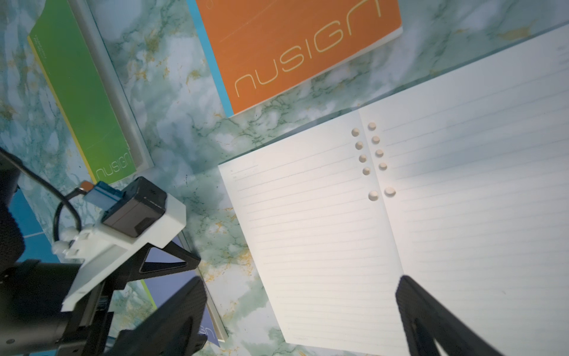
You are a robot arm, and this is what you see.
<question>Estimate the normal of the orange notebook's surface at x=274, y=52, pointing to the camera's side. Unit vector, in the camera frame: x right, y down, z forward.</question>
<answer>x=-0.40, y=0.27, z=-0.88</answer>
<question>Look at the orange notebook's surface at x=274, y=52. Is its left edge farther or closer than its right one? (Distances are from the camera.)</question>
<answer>Farther</answer>
